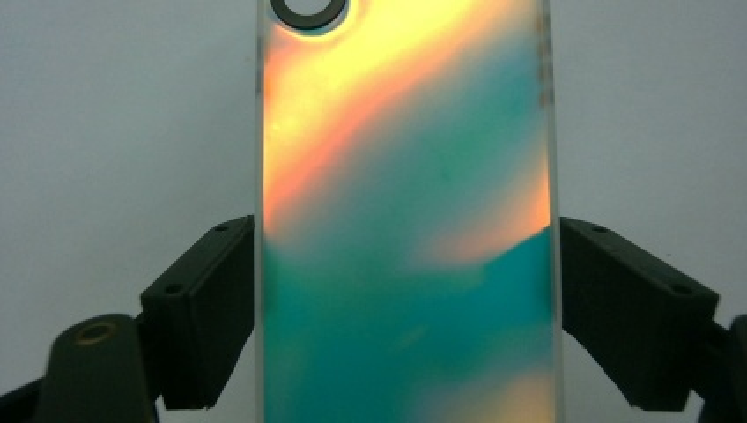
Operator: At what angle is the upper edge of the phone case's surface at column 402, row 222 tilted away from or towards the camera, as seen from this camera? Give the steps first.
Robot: Normal (right, down, forward): (0.01, -0.07, -1.00)
Result: 2° away
